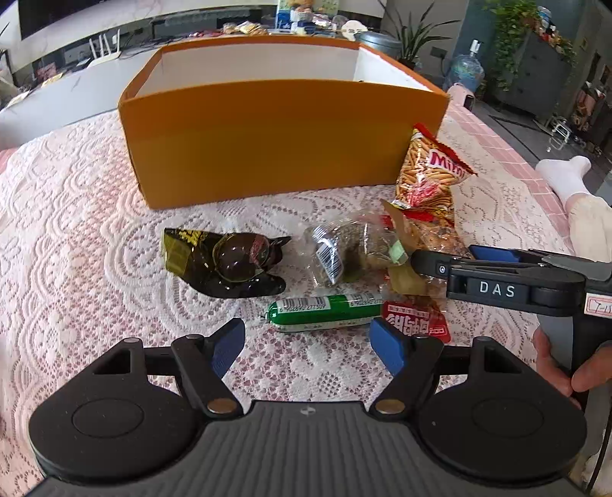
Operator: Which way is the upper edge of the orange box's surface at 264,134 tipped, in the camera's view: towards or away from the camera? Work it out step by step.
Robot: Normal (right, down, forward): x=0.27, y=0.78, z=-0.57
Result: Towards the camera
